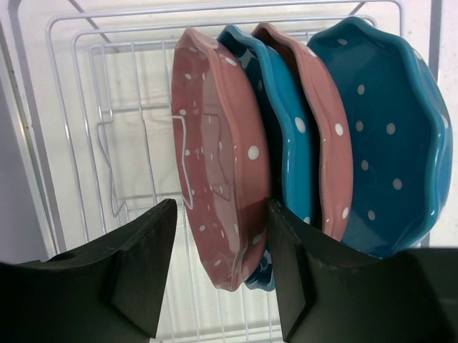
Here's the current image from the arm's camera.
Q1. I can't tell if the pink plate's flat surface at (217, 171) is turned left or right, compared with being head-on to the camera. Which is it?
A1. left

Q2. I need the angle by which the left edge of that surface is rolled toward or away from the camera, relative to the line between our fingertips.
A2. 68° away

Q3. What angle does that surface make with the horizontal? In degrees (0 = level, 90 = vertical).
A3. 73°

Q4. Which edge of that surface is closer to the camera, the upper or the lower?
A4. upper

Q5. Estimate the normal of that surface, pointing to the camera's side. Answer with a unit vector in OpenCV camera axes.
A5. x=-0.93, y=0.17, z=-0.32

